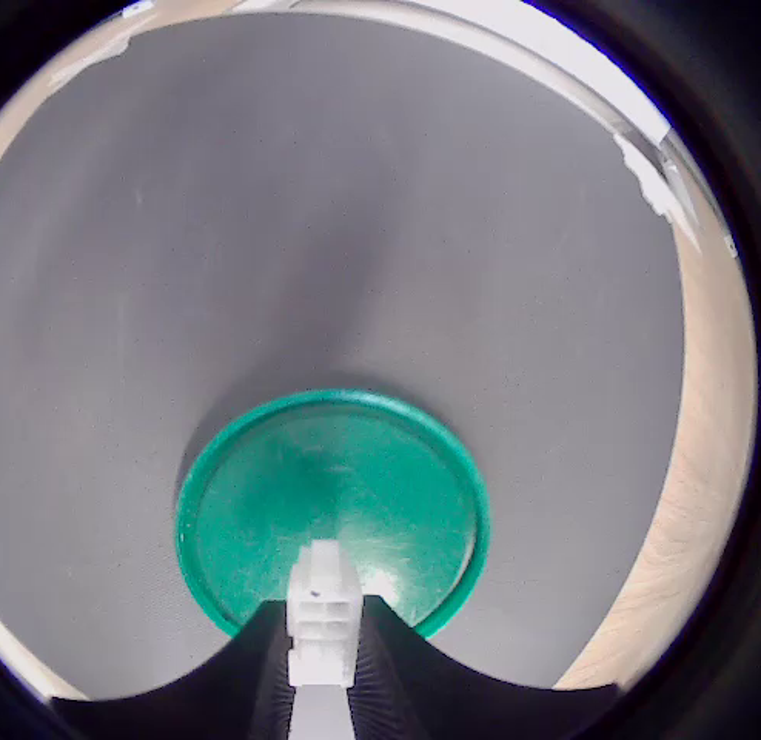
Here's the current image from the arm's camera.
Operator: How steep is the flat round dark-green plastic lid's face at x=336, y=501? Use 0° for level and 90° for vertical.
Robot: 1 degree
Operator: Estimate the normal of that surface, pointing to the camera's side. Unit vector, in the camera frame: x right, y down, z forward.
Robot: [0.14, -0.06, -0.99]
